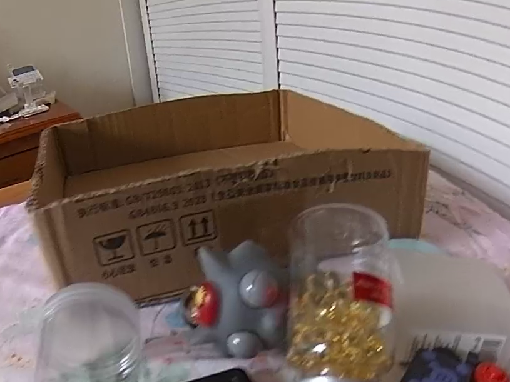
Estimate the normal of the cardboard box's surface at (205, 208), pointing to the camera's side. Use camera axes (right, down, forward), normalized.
[0.37, 0.35, -0.86]

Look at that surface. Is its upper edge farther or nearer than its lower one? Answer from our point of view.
nearer

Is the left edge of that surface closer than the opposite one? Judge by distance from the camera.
yep

